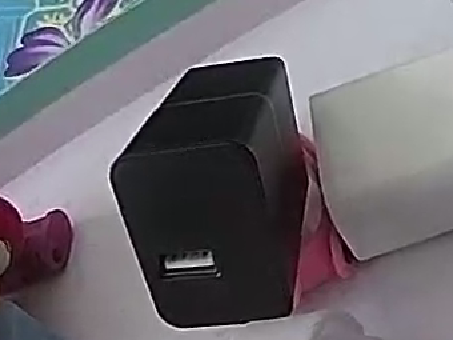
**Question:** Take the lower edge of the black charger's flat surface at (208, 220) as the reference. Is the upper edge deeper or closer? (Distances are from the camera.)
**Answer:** closer

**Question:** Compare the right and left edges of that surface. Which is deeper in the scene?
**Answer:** the left edge

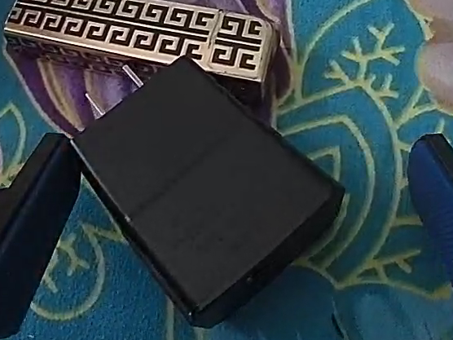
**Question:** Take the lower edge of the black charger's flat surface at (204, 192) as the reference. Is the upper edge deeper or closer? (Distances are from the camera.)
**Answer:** deeper

